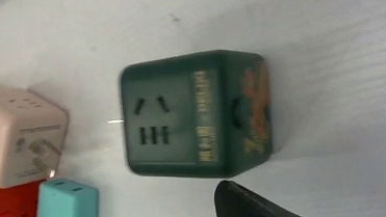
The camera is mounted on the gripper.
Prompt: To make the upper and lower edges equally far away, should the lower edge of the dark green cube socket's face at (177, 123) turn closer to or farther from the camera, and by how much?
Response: turn it 5 deg closer to the camera

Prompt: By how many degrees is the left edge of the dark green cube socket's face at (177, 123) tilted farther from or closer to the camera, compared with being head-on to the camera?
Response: 31 deg farther

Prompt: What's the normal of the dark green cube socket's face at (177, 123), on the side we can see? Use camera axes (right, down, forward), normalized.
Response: x=-0.48, y=0.05, z=-0.88

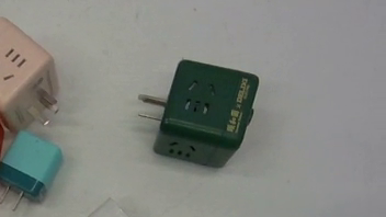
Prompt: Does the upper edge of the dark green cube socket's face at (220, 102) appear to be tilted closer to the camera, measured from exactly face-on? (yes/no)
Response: no

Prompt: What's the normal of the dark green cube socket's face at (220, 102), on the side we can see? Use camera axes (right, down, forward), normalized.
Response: x=0.13, y=-0.42, z=-0.90

